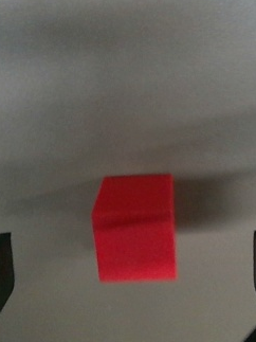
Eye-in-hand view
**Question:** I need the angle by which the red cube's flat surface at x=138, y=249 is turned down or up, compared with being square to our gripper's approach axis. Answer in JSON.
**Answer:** {"direction": "down", "degrees": 5}

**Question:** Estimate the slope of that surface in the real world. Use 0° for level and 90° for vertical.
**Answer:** 3°

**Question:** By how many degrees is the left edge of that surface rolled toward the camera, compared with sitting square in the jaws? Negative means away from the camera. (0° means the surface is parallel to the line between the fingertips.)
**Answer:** -1

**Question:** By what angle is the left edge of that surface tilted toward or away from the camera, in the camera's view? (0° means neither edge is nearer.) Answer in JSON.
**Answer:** {"direction": "away", "degrees": 4}

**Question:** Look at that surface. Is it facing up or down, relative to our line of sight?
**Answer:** down

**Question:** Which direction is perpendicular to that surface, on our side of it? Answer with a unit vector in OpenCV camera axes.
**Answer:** x=-0.09, y=0.39, z=-0.92

